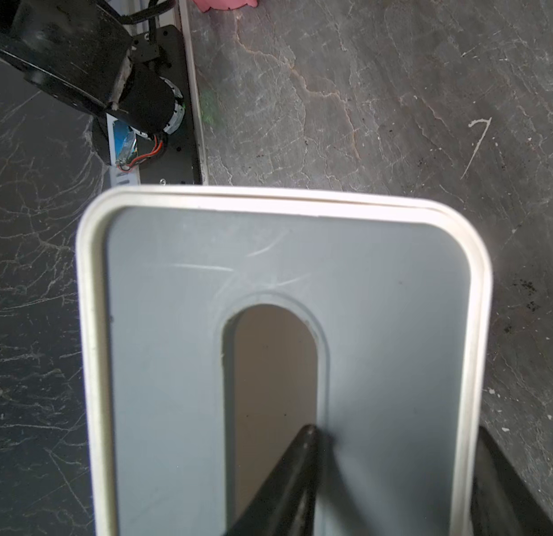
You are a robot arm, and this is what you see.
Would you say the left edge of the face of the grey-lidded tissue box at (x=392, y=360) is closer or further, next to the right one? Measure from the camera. Further
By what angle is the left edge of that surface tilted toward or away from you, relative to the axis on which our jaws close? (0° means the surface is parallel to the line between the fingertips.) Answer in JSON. {"direction": "away", "degrees": 7}
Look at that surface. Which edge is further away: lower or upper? Lower
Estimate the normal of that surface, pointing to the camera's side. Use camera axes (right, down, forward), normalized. [-0.48, 0.10, -0.87]
